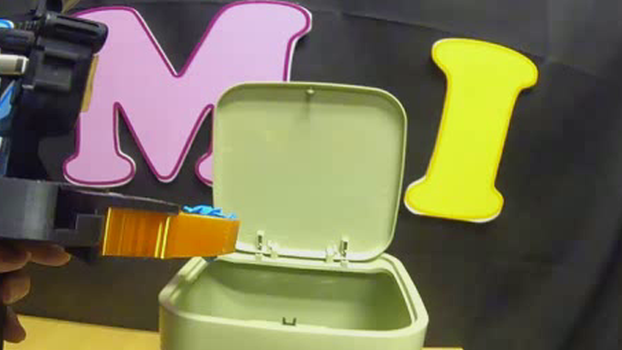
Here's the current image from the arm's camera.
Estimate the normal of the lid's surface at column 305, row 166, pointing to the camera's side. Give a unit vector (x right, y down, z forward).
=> x=-0.03, y=0.18, z=-0.98
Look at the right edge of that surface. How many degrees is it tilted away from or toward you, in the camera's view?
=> Toward by 2 degrees
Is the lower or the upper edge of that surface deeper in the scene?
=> Lower
